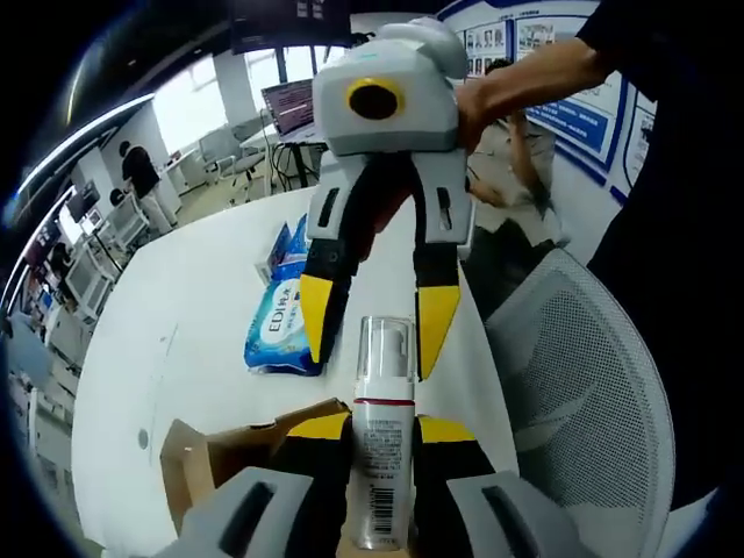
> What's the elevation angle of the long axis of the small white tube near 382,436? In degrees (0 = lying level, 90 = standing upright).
7 degrees
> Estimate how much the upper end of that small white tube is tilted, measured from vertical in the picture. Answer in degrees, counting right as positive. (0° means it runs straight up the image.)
1
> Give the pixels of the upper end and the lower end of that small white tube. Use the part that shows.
385,317 and 379,550
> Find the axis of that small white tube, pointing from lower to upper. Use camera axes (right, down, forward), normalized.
(0.05, -0.81, 0.58)
